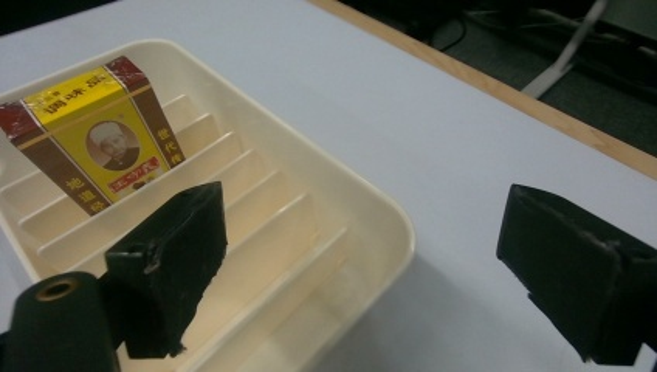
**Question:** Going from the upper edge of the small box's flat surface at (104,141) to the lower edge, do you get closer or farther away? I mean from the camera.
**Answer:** farther away

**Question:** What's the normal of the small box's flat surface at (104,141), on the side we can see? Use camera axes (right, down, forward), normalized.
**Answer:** x=0.72, y=0.59, z=-0.37

